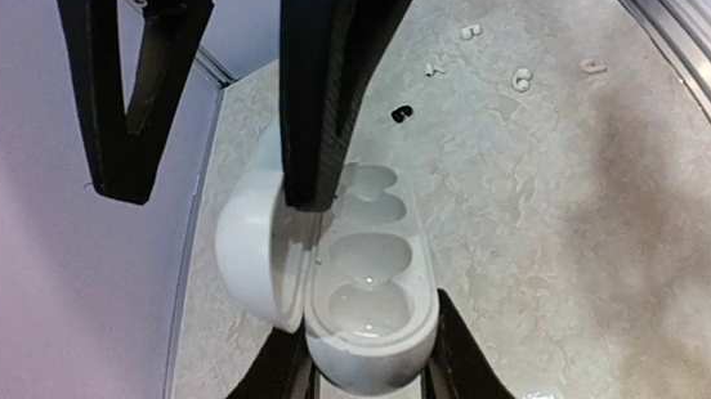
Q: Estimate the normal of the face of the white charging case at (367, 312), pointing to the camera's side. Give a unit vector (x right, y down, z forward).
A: (-0.08, -0.77, -0.64)
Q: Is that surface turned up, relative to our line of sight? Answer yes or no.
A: yes
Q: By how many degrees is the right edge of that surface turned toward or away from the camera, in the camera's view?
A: 4 degrees toward
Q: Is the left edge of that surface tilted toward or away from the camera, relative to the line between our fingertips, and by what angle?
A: 4 degrees away
